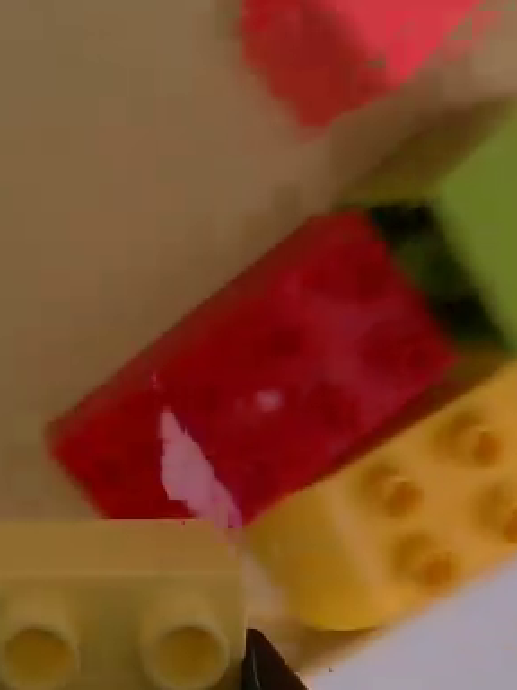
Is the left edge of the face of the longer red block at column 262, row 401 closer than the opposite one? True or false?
True.
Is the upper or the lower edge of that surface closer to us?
Upper.
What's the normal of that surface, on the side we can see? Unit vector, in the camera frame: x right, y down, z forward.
[0.30, 0.07, -0.95]
